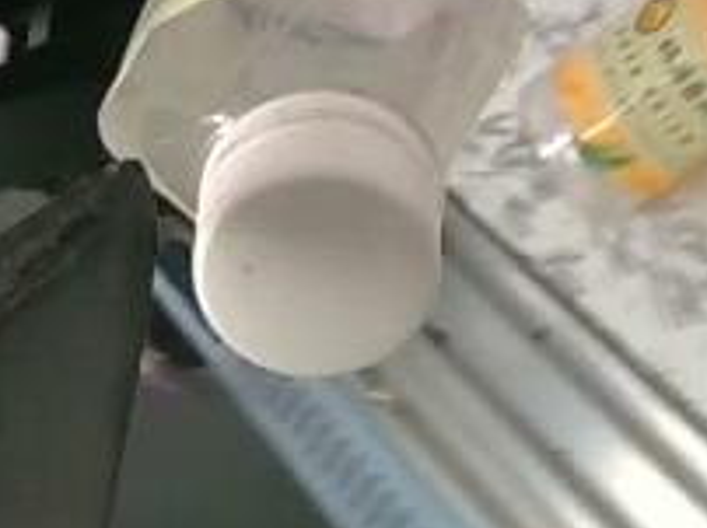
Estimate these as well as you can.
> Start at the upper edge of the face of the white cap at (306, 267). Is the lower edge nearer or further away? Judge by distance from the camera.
further away
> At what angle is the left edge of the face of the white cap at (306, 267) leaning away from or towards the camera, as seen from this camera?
0°
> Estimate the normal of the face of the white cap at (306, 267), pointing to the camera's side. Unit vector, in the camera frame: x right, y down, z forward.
x=0.04, y=0.47, z=-0.88
